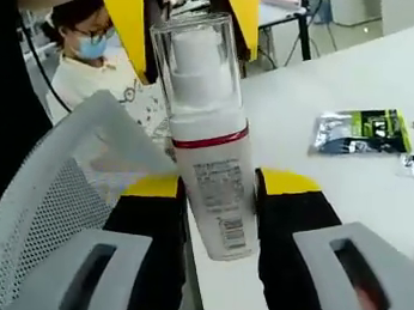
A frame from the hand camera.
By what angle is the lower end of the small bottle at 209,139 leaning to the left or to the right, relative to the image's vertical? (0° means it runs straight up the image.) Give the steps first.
Ends: lower 232,259; upper 190,17
Result: To the right by 10 deg.
